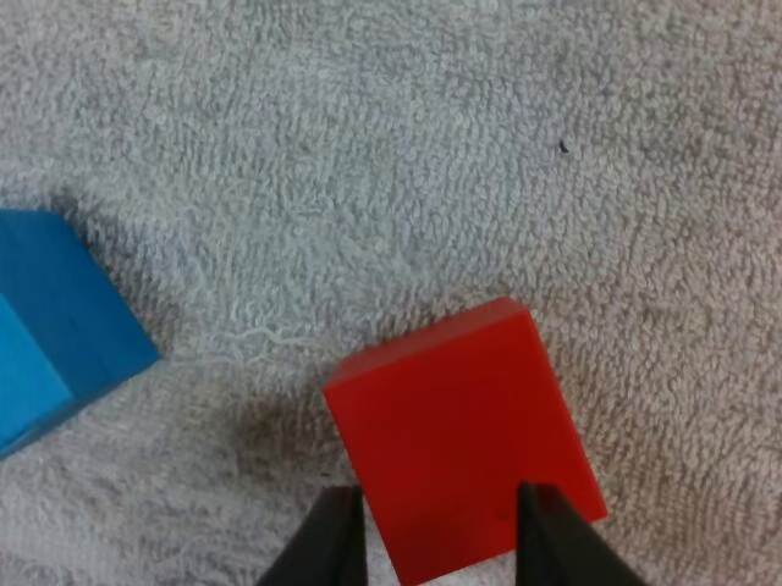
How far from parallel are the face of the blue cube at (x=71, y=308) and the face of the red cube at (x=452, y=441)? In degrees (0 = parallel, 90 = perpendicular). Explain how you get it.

Normal (right, down, forward): x=0.85, y=-0.51, z=-0.14
Other normal: x=-0.03, y=0.08, z=-1.00
Result: 86°

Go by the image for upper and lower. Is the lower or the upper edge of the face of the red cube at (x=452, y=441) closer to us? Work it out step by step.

Normal (right, down, forward): x=-0.03, y=0.08, z=-1.00
Result: upper

